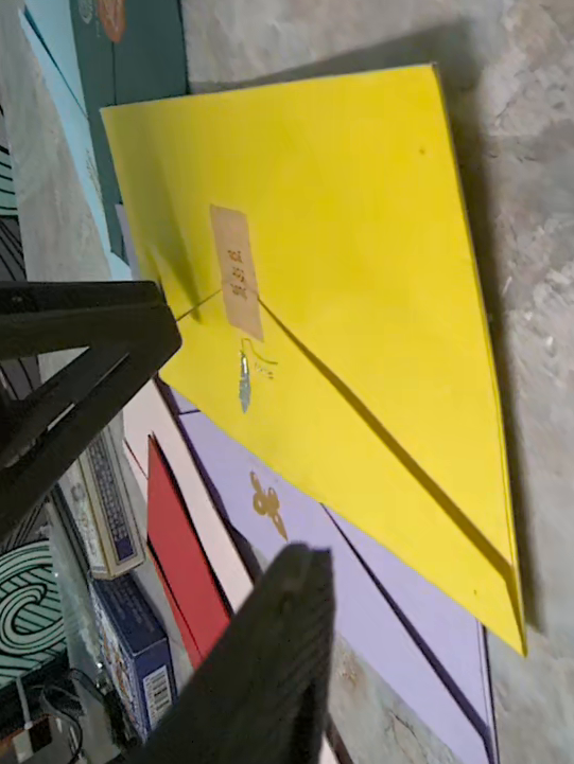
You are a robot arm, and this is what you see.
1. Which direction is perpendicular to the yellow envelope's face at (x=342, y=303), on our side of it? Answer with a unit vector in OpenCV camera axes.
(-0.87, 0.32, -0.39)
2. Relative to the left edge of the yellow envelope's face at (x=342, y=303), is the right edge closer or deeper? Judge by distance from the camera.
Closer
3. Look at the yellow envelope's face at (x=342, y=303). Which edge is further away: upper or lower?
Lower
